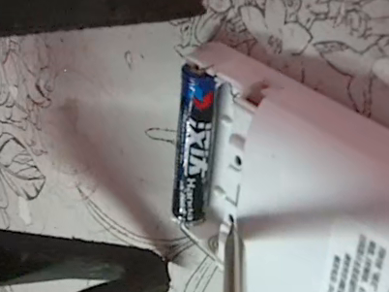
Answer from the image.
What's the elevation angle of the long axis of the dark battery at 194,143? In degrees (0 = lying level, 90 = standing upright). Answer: 2 deg.
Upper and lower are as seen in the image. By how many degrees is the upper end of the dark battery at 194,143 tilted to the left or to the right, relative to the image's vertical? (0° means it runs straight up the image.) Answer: To the right by 5 deg.
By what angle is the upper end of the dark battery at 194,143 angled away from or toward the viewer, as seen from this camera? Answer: Toward the viewer by 32 deg.
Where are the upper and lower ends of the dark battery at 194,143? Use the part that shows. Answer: 201,65 and 187,222
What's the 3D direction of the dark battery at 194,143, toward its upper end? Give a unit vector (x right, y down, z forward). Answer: (0.08, -0.85, -0.52)
